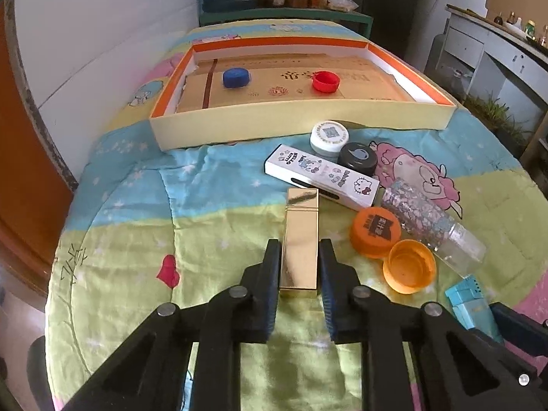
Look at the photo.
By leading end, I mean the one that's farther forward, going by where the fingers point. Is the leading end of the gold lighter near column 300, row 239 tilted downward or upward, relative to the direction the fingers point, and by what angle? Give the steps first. Ends: upper column 302, row 187; lower column 298, row 291
Axis, lower to upper (right, down, forward): (0.09, -0.85, 0.52)
Fingers: (0.09, -0.35, 0.93)
Result: upward by 38 deg
